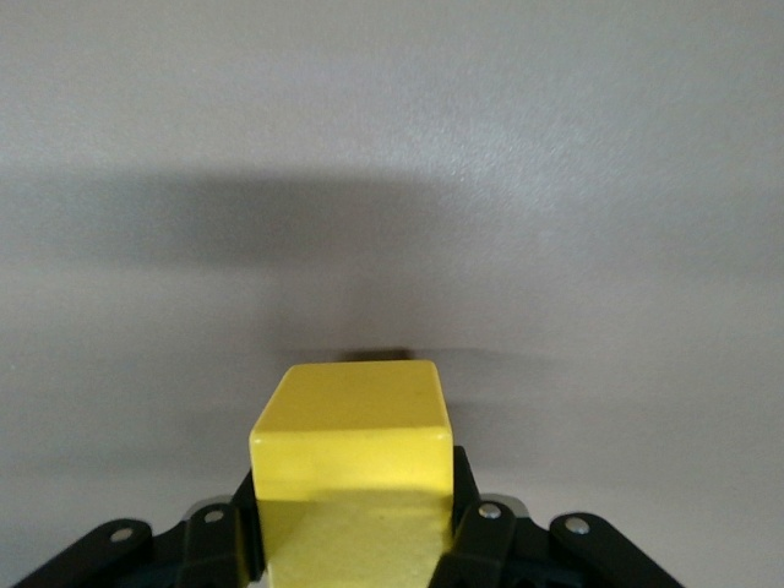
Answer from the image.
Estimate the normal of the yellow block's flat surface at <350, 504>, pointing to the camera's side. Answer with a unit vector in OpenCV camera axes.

[-0.01, 0.15, -0.99]

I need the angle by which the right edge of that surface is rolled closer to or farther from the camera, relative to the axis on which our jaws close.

Closer to the camera by 1 deg

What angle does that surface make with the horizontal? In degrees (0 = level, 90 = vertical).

4 deg

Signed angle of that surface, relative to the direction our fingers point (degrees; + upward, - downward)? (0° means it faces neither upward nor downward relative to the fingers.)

-2

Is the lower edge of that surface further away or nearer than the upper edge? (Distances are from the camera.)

Further away

